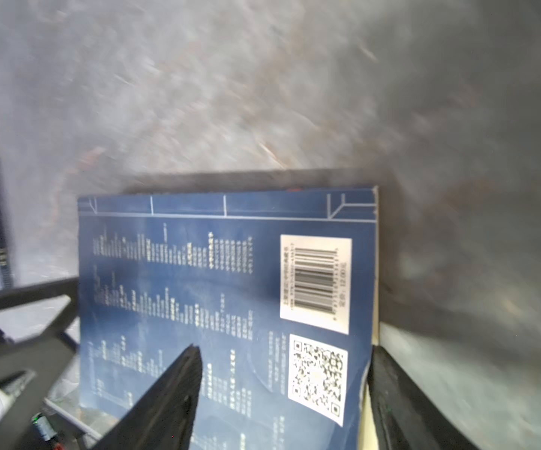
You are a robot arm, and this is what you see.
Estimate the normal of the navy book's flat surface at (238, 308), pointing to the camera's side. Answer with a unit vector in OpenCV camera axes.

[-0.47, 0.03, -0.88]

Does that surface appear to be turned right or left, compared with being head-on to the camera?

Left

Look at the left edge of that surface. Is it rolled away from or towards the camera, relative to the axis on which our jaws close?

Away

